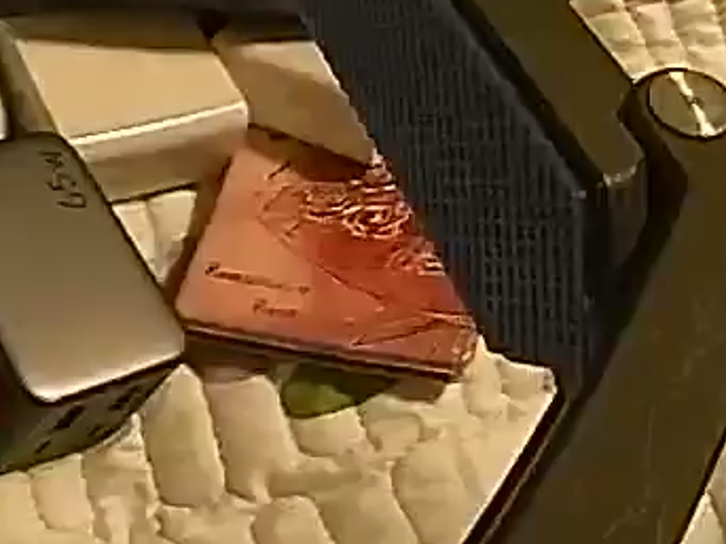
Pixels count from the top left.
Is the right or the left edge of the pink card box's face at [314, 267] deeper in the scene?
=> The right edge.
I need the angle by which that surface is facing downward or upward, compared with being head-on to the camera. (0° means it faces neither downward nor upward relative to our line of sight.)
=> 38° upward.
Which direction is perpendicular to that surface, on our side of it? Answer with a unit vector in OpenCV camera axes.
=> [0.19, -0.60, -0.77]
